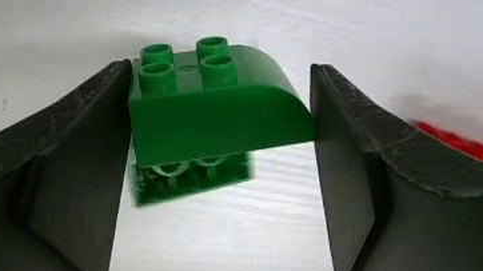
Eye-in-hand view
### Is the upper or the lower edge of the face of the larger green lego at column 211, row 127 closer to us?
Upper

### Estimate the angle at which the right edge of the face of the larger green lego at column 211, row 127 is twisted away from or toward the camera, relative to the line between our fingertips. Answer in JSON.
{"direction": "away", "degrees": 12}

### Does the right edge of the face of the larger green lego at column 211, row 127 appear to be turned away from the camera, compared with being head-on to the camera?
Yep

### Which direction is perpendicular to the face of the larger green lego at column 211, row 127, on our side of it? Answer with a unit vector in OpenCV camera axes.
[0.20, 0.39, -0.90]

